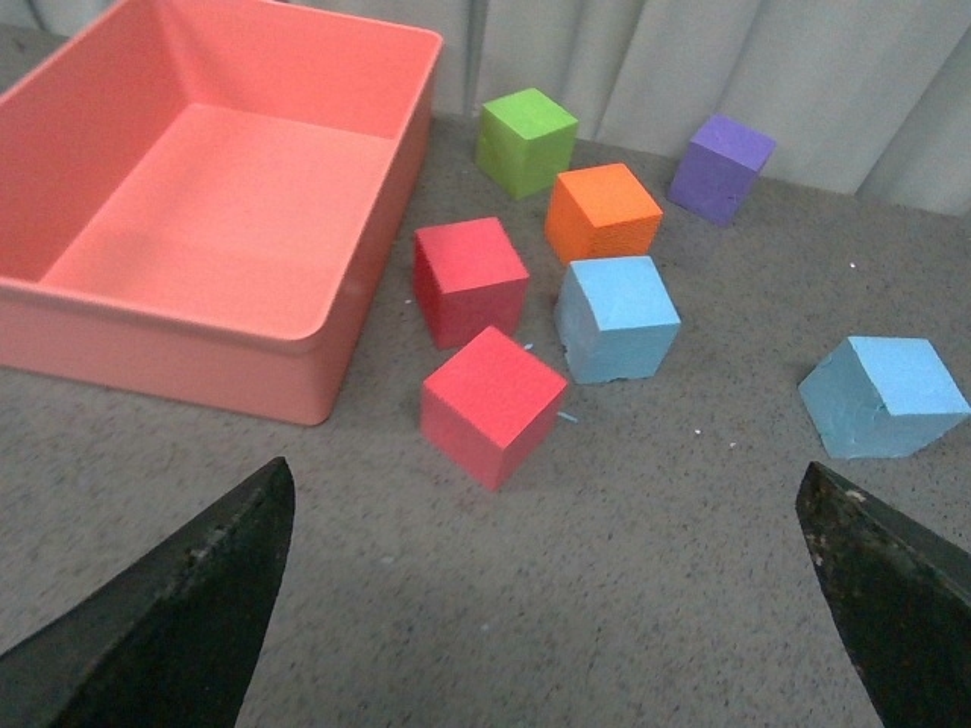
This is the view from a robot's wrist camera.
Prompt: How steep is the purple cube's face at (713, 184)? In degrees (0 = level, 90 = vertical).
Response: 89°.

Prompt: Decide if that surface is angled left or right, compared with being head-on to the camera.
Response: Left.

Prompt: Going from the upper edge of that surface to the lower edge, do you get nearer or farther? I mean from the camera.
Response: Farther.

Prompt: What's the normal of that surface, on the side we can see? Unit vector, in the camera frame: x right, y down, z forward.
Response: x=-0.58, y=0.61, z=-0.54

